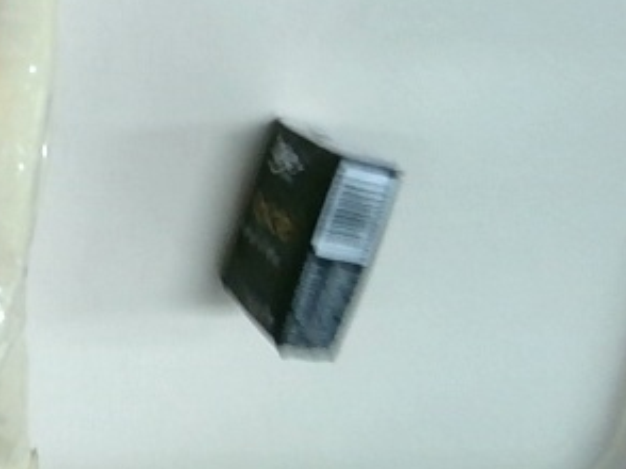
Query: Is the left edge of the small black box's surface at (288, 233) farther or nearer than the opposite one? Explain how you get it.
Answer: Normal (right, down, forward): (-0.85, -0.12, -0.51)
Result: Farther
